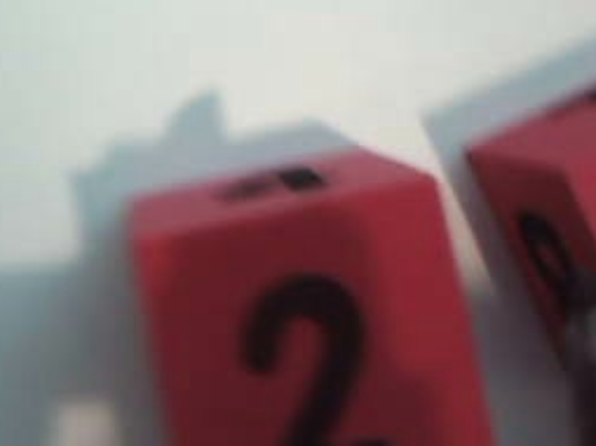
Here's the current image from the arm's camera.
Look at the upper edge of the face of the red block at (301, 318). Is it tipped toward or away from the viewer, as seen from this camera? Toward
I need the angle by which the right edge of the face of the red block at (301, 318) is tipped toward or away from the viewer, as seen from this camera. Away by 11°
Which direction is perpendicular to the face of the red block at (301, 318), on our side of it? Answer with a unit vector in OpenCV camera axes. [0.17, 0.21, -0.96]
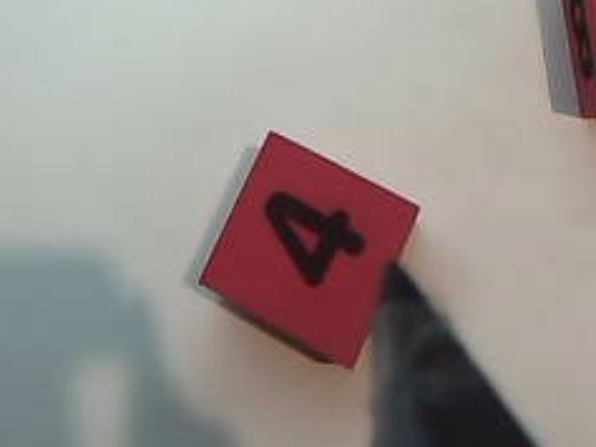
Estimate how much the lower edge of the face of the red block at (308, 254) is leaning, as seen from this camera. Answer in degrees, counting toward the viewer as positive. 3
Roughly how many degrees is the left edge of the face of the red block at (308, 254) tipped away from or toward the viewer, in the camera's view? Away by 3°
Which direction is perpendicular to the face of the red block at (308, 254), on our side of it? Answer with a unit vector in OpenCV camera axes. [-0.06, -0.07, -1.00]
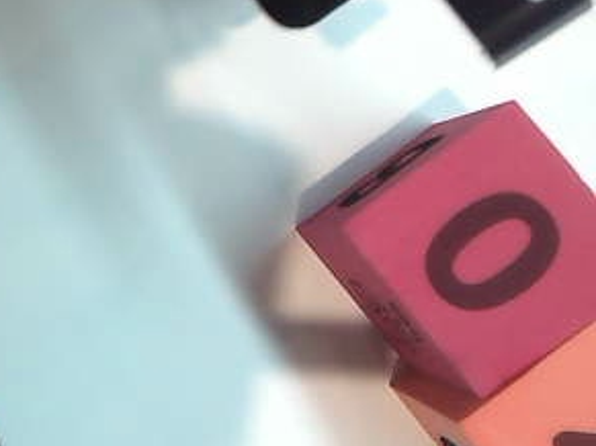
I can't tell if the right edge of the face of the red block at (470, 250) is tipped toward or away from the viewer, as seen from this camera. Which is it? Away
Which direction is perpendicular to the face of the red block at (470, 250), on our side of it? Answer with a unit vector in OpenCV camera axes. [0.22, -0.04, -0.97]
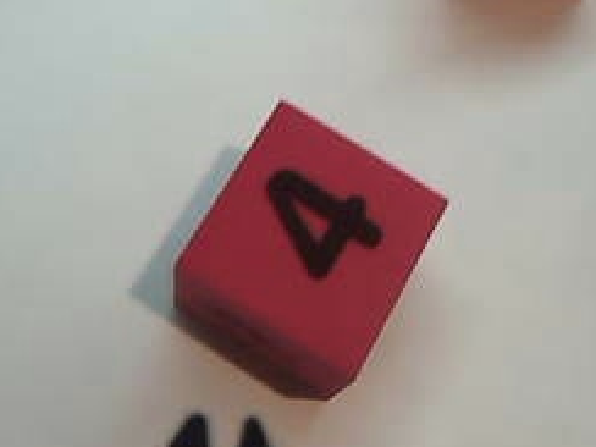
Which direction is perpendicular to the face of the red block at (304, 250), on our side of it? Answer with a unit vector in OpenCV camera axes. [0.11, -0.23, -0.97]
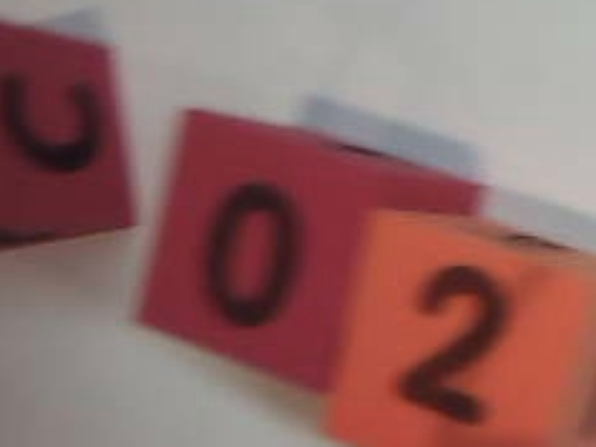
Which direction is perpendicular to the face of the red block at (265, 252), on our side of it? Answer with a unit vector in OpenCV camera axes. [-0.57, -0.05, -0.82]
